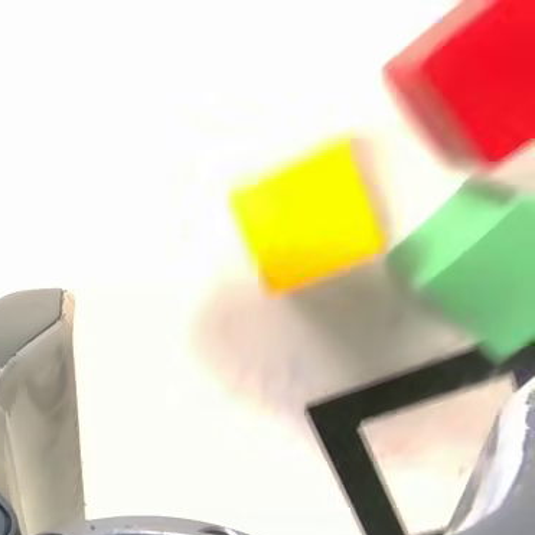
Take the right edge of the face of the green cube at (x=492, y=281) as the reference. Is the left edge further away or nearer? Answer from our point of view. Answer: nearer
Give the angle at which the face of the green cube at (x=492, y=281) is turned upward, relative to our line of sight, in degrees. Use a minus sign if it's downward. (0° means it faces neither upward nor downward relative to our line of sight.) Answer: -18
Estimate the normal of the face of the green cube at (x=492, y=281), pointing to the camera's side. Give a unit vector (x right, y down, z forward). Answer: [0.11, 0.25, -0.96]
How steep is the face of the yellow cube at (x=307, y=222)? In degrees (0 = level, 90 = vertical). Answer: 13 deg
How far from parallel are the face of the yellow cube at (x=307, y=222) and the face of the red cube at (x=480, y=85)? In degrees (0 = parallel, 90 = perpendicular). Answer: 12 deg
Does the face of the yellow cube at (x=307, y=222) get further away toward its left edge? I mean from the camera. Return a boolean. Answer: false
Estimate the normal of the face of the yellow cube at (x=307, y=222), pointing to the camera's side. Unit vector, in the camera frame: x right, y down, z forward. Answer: [0.16, 0.06, -0.99]
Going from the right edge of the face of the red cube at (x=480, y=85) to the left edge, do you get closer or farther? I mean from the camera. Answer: closer
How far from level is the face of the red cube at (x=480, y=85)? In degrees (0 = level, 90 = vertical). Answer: 1 deg
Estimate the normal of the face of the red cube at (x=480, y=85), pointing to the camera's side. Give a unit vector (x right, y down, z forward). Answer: [0.11, 0.27, -0.96]
